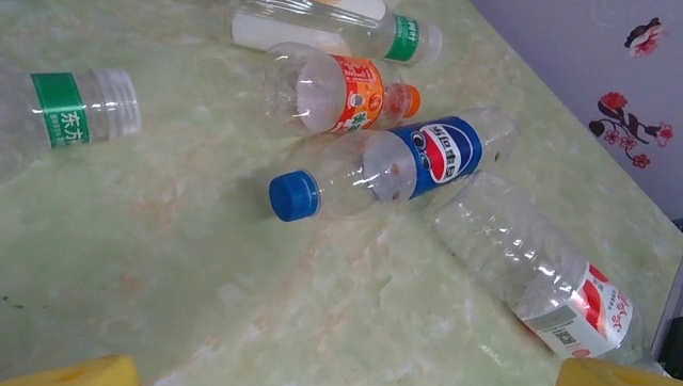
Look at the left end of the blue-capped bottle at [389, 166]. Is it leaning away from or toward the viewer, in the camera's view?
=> Toward
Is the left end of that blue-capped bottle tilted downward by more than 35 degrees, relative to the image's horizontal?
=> No
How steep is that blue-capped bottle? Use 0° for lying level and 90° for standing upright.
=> 6 degrees
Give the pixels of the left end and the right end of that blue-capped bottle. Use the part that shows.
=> [269, 201] and [518, 128]
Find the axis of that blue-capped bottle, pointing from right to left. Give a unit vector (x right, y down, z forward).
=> [-0.84, 0.26, -0.48]
